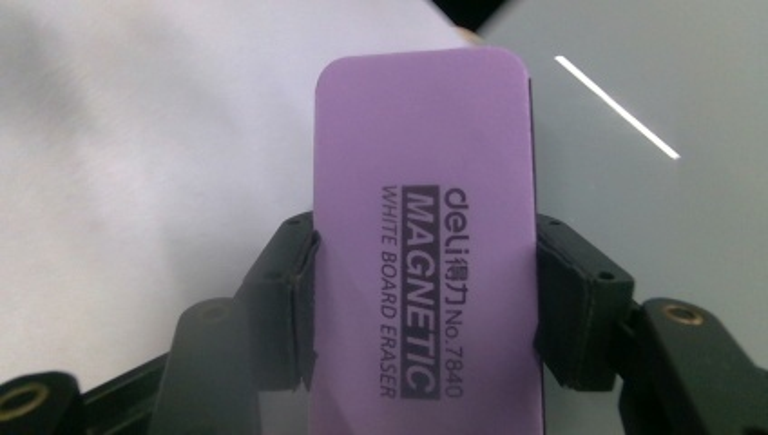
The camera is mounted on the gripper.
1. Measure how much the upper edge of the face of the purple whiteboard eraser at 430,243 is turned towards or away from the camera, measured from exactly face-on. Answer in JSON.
{"direction": "away", "degrees": 4}
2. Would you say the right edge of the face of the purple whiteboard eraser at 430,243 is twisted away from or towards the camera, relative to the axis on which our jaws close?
Towards
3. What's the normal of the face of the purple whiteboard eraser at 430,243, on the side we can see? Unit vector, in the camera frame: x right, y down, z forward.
x=-0.13, y=-0.14, z=-0.98
